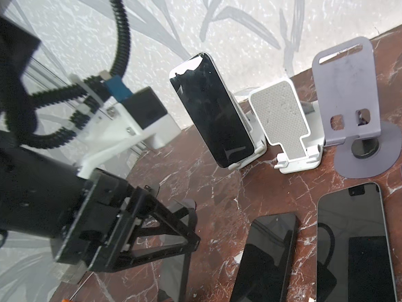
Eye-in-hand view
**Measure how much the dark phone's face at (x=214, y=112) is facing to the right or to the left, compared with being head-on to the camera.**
23 deg to the left

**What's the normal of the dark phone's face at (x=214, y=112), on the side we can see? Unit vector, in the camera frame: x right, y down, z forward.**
[-0.43, 0.22, -0.87]

